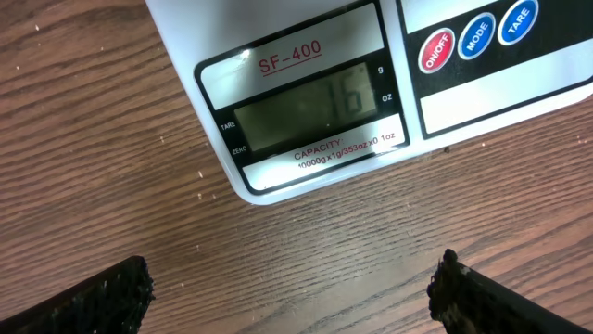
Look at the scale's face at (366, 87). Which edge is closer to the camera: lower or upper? the upper edge
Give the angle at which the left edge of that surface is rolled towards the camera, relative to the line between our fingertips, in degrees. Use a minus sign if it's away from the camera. 2
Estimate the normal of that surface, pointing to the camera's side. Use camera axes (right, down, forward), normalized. x=0.03, y=0.39, z=-0.92
